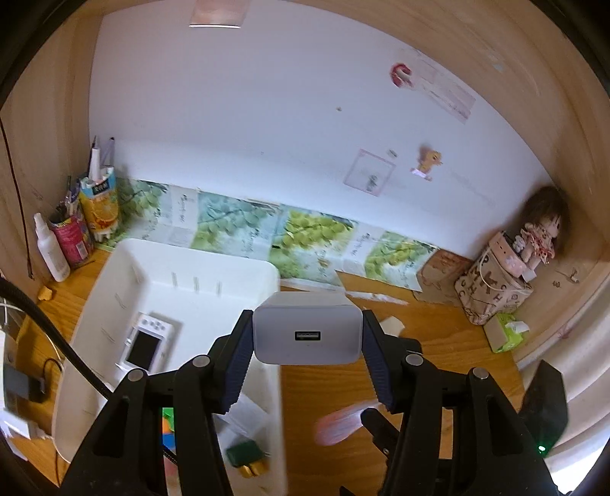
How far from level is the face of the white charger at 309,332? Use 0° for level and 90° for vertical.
47 degrees
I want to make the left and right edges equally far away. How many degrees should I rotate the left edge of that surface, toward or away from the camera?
turn it away from the camera by 2 degrees
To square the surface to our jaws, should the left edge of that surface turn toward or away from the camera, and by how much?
0 degrees
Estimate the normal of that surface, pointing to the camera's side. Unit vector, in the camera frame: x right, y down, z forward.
[0.01, -0.06, -1.00]
